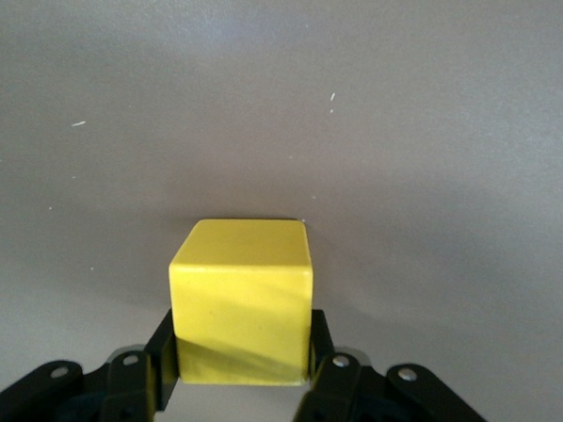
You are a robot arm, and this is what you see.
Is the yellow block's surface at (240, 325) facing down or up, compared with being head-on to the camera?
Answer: down
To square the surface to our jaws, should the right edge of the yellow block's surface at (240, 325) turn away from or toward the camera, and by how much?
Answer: turn it 4° away from the camera
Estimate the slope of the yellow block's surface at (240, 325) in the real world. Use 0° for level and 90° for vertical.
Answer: 4°
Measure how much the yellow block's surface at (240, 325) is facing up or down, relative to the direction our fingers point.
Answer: 5° down
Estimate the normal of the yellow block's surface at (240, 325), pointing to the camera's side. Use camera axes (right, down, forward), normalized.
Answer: x=-0.03, y=0.24, z=-0.97
